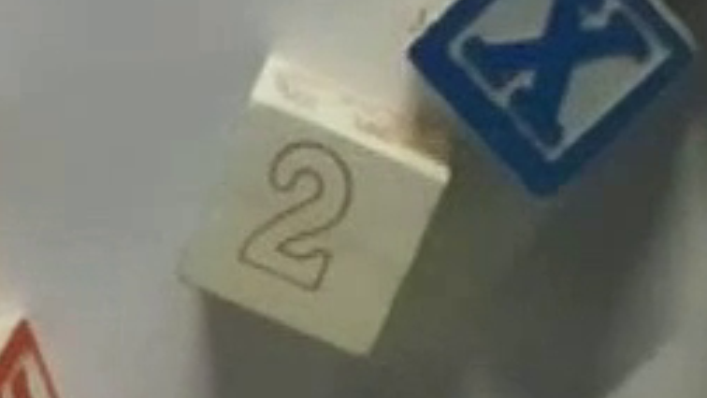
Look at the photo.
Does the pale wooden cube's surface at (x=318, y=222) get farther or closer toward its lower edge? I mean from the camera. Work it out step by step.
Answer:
Normal (right, down, forward): [-0.07, 0.26, -0.96]
Result: farther
